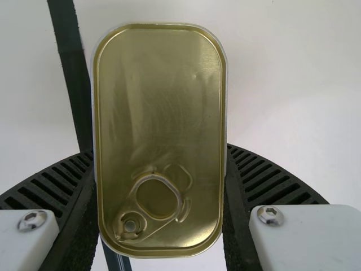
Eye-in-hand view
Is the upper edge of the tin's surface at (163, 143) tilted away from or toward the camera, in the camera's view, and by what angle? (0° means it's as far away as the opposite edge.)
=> Toward the camera by 5 degrees
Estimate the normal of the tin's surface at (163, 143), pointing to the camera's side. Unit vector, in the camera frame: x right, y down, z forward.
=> x=0.06, y=0.04, z=-1.00
